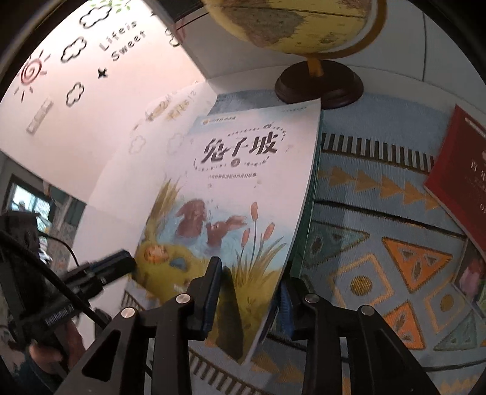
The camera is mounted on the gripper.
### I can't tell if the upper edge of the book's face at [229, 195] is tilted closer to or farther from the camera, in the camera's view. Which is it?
farther

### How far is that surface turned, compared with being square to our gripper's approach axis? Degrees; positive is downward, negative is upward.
-39

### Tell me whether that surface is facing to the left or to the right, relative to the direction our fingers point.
left

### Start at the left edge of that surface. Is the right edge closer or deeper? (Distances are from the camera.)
closer

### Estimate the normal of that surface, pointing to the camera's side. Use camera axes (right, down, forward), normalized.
x=-0.41, y=-0.45, z=-0.79

